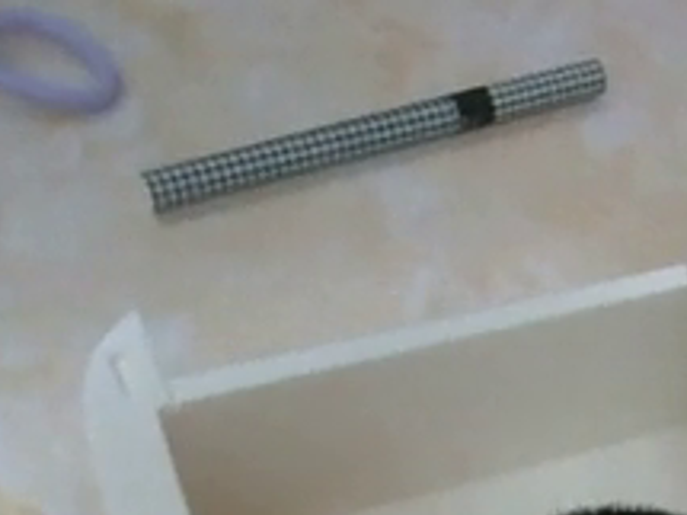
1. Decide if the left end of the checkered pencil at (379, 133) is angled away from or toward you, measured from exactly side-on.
Toward me
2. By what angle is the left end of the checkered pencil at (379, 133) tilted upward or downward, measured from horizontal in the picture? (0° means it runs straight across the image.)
Downward by 14 degrees
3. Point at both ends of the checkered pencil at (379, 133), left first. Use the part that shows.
(147, 193) and (605, 75)
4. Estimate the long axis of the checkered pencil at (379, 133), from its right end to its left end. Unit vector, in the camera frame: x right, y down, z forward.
[-0.91, 0.29, -0.28]
